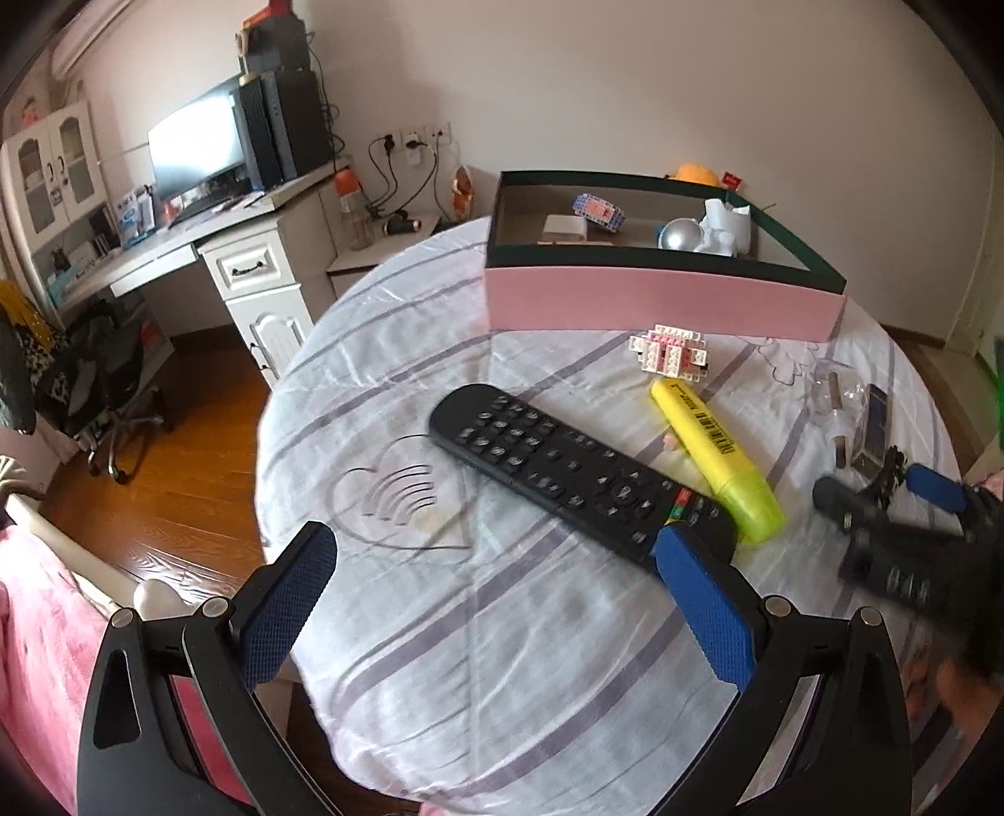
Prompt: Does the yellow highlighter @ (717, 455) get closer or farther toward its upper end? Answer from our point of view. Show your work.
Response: Ends: upper (656, 376); lower (772, 538)
Axis, lower to upper (right, down, forward): (-0.22, -0.64, 0.73)
Result: Farther.

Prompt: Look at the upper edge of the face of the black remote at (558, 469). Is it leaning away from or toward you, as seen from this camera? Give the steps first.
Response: Normal (right, down, forward): (-0.07, -0.66, -0.75)
Result: Away.

